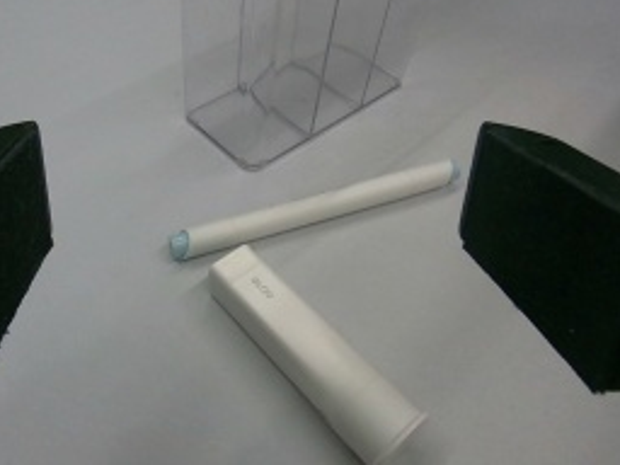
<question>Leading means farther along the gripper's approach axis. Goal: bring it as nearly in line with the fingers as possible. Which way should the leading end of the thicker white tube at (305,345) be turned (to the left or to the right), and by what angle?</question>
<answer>turn it 42° to the right</answer>
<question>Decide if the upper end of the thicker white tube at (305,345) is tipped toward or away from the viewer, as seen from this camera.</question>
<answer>away from the viewer</answer>
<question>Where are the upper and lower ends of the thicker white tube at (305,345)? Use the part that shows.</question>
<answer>(219,259) and (403,444)</answer>
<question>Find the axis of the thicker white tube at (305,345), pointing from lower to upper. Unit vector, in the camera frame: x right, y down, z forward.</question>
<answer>x=-0.70, y=-0.59, z=0.39</answer>
